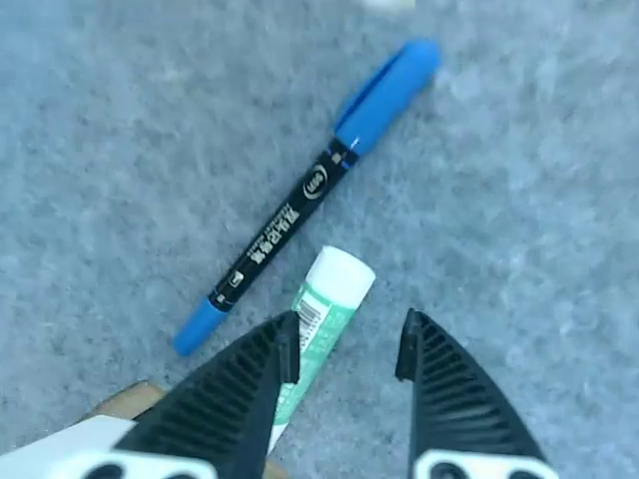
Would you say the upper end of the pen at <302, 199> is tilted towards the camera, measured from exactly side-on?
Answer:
yes
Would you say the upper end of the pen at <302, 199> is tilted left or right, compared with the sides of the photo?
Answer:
right
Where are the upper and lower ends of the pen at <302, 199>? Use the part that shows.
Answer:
<429, 39> and <179, 354>
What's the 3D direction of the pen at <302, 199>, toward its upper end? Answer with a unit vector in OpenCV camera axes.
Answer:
x=0.62, y=-0.75, z=-0.24
